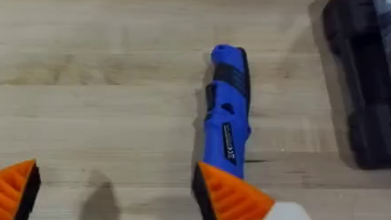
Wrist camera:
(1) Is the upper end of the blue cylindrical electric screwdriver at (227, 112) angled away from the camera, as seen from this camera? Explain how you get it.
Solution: Ends: upper (234, 44); lower (220, 176)
Axis, lower to upper (right, down, forward): (0.11, -0.91, 0.40)
Result: Yes.
